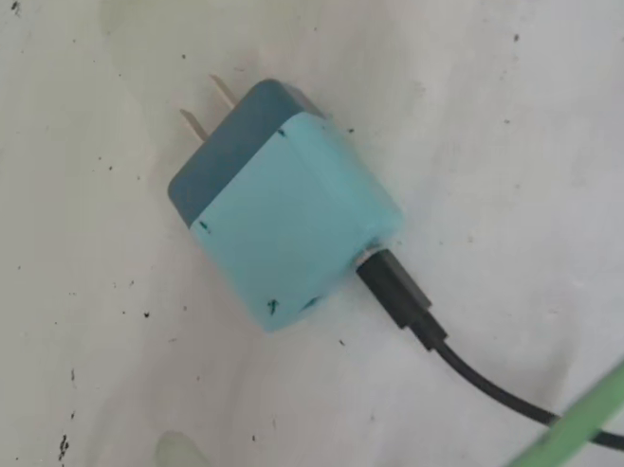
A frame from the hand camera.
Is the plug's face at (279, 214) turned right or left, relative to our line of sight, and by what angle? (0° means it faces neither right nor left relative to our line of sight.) 23 degrees left
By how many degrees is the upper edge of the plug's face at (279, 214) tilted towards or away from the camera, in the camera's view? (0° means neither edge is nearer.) 2 degrees towards the camera
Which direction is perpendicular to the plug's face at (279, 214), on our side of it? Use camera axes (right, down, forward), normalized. [-0.34, 0.06, -0.94]
